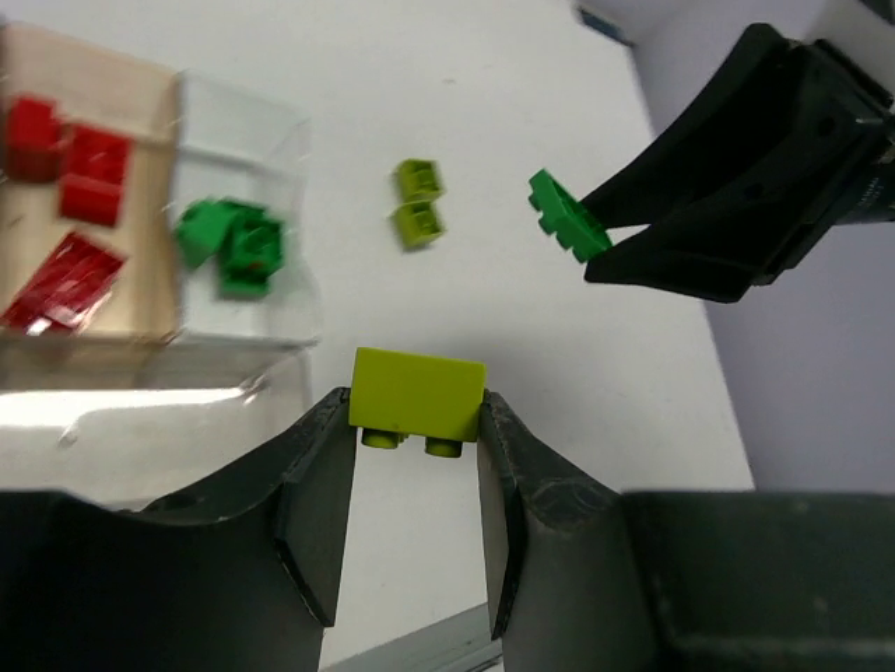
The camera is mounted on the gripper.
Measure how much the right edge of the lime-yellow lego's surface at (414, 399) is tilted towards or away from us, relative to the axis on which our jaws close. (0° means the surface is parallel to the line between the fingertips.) 0 degrees
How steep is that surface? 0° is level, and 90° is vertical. 39 degrees
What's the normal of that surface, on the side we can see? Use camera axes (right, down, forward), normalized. [0.01, -0.05, -1.00]
